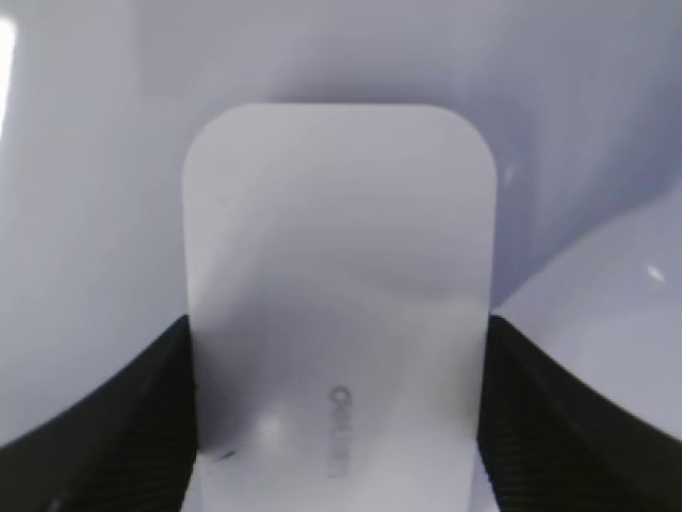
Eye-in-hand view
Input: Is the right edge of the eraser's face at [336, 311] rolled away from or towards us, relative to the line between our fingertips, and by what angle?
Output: Towards by 1 degree
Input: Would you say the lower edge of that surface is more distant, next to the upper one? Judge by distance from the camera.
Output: Yes
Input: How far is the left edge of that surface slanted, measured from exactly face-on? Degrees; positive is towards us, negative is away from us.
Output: 0
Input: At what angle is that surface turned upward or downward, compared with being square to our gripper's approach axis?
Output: Up by 13 degrees
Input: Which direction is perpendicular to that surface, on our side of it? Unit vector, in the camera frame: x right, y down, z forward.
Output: (0.01, 0.23, -0.97)
